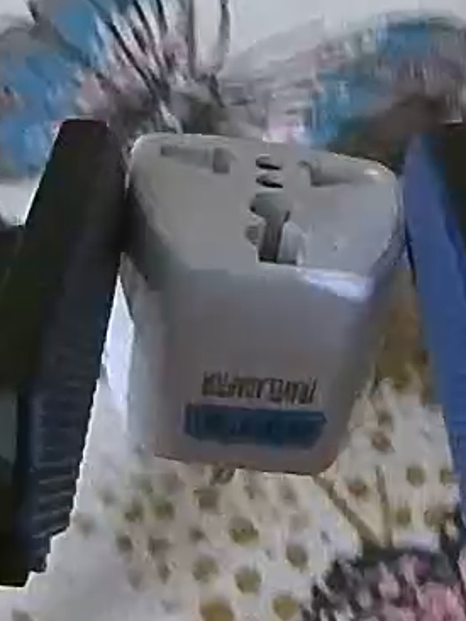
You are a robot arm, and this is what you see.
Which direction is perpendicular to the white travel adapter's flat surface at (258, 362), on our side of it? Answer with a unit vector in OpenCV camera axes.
x=-0.06, y=0.69, z=-0.72
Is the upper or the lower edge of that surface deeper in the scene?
Lower
